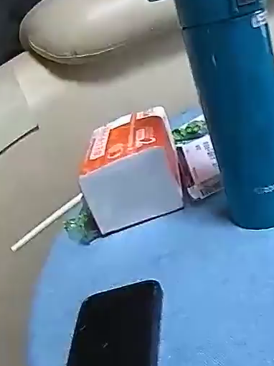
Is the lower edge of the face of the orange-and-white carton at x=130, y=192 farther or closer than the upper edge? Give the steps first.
Normal (right, down, forward): (0.03, 0.40, -0.92)
Result: Farther
